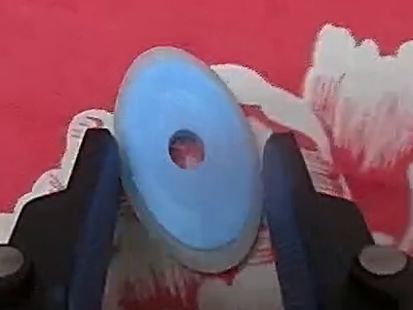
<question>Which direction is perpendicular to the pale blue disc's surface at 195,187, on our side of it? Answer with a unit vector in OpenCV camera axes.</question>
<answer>x=-0.16, y=-0.18, z=-0.97</answer>
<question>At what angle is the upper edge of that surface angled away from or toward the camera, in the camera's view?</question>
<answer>8 degrees away.</answer>
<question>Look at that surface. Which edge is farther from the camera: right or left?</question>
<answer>Left.</answer>
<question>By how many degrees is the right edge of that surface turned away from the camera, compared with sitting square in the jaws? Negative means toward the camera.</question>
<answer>-11</answer>
